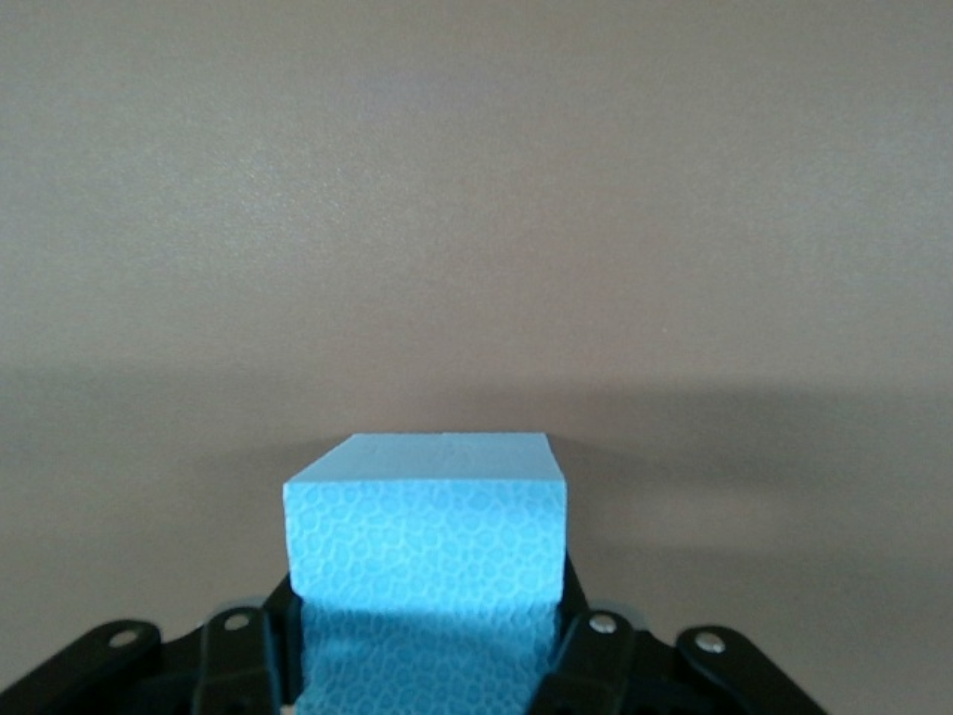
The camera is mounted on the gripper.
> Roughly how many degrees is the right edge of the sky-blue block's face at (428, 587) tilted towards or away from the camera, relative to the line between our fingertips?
Towards by 3°.
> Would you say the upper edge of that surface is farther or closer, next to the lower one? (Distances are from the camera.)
Closer.
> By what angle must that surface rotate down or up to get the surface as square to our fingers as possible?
Turn it down by 2°.
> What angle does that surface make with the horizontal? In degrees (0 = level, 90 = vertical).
1°.
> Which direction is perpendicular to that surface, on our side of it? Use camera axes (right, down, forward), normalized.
x=-0.04, y=0.08, z=-1.00
